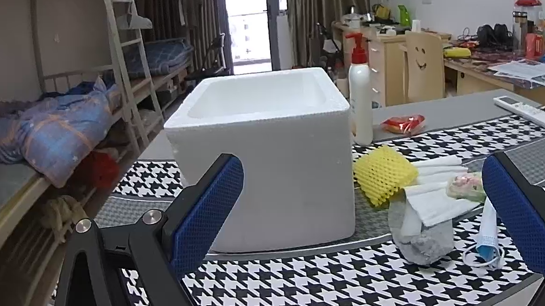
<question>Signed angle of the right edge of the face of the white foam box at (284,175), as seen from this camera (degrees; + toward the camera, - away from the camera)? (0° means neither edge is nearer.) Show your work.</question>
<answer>Normal (right, down, forward): [0.00, 0.48, -0.88]
Result: -3</answer>
